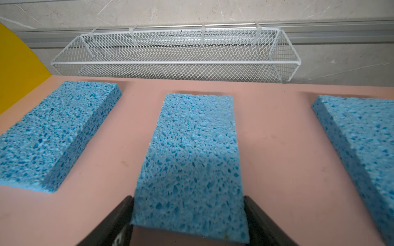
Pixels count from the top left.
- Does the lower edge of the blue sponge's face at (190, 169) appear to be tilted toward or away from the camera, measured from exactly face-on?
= toward
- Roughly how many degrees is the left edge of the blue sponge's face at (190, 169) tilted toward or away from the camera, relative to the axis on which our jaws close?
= away by 2°
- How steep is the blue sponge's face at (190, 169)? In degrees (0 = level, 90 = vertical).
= 1°
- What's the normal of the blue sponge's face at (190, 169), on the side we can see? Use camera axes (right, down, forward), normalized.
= [0.01, -0.66, -0.75]
